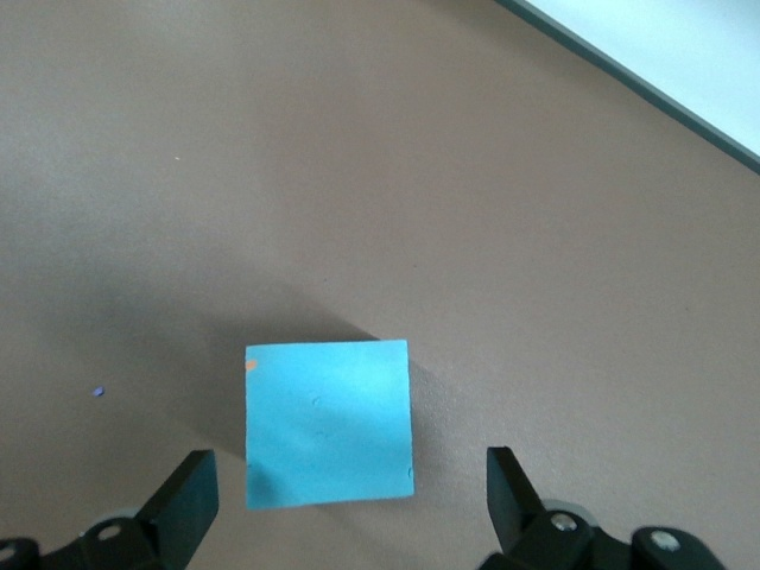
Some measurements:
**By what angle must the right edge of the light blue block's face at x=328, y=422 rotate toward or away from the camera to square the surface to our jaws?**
turn it toward the camera by 6 deg

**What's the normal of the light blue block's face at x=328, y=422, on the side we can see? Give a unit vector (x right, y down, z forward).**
x=0.10, y=-0.18, z=-0.98

